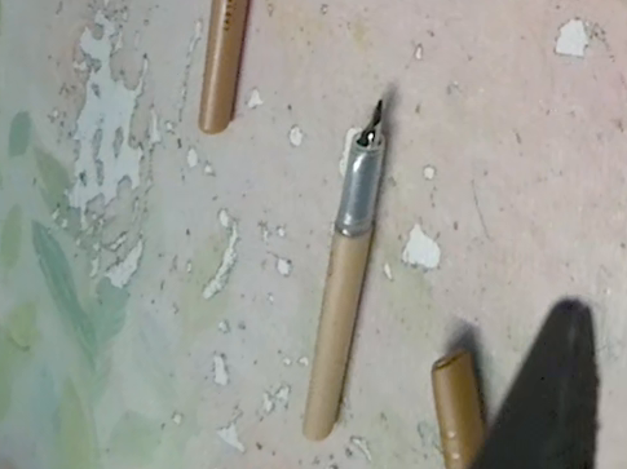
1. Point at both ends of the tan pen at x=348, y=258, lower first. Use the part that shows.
x=318, y=439 and x=375, y=99
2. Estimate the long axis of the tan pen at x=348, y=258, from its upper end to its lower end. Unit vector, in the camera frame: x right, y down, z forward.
[-0.07, 0.77, 0.64]
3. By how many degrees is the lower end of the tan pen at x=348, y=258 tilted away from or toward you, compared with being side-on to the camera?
42 degrees away
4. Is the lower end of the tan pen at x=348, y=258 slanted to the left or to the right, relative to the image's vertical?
left
